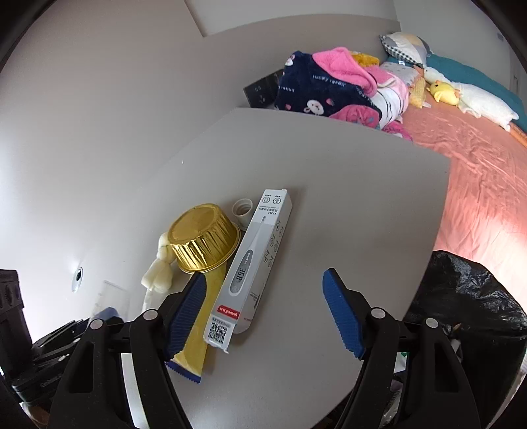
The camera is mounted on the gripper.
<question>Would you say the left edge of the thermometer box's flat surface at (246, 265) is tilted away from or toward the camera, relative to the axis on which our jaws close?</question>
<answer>away</answer>
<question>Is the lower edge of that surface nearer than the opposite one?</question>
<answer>yes</answer>
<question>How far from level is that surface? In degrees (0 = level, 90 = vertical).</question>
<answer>0 degrees</answer>
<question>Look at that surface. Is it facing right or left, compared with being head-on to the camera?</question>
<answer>left</answer>
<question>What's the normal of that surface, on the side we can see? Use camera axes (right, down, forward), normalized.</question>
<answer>x=-0.31, y=-0.58, z=-0.76</answer>
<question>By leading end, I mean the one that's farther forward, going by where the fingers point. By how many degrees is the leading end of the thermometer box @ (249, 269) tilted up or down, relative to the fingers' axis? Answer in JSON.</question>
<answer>{"direction": "up", "degrees": 47}</answer>
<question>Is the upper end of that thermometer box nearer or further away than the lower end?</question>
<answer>further away</answer>
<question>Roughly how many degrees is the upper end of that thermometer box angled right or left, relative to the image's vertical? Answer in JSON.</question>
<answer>{"direction": "right", "degrees": 23}</answer>
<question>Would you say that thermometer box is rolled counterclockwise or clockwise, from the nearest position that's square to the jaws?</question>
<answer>clockwise</answer>
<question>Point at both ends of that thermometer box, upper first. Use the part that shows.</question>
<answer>(282, 188) and (215, 349)</answer>
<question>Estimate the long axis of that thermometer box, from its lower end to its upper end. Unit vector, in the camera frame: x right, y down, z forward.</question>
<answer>x=0.35, y=-0.81, z=0.48</answer>
